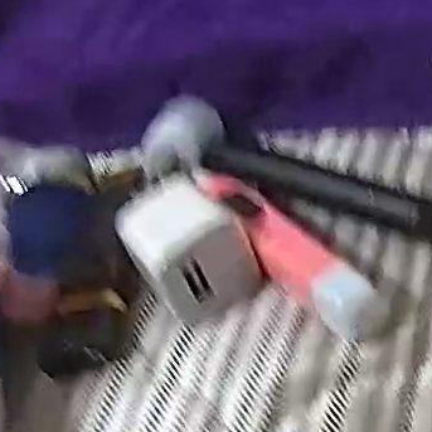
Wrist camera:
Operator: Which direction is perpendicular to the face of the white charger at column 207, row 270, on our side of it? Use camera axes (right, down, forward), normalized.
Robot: (0.31, 0.29, -0.91)
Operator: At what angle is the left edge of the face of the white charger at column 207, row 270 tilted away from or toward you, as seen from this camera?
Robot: 19 deg toward me.
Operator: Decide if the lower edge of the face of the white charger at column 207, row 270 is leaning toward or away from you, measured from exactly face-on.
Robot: Away from me.
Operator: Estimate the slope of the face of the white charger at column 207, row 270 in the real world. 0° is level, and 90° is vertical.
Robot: 76 deg.
